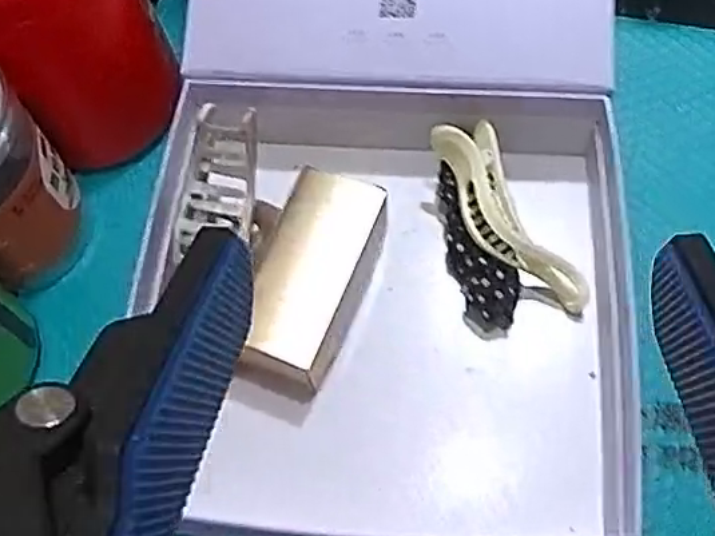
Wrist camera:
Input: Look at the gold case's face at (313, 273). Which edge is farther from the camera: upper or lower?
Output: Upper
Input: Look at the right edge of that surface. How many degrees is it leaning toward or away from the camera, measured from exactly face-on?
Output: Toward by 6 degrees
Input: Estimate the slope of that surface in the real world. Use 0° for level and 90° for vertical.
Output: 2 degrees
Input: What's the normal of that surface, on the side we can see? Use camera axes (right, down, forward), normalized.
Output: x=-0.05, y=-0.40, z=-0.91
